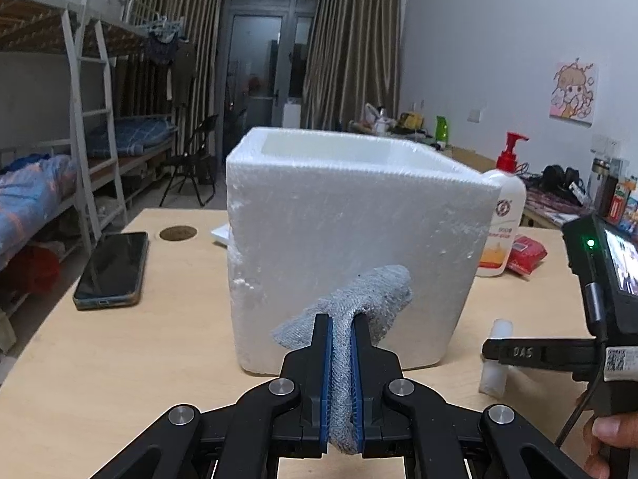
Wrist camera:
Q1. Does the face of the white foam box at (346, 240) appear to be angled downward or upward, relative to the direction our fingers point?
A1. Downward

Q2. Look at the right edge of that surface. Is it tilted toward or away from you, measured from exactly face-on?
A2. Away from me

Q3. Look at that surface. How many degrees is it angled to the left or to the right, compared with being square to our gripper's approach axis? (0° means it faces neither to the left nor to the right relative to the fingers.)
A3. 9 deg to the right

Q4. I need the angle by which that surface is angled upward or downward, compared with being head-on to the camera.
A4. 26 deg downward

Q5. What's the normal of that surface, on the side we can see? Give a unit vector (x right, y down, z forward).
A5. x=0.11, y=0.43, z=-0.90

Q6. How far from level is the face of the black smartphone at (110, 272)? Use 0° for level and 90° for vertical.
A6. 0 deg

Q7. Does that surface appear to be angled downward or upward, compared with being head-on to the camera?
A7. Upward

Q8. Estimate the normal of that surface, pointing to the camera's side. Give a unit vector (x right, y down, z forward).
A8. x=0.08, y=-0.90, z=-0.42

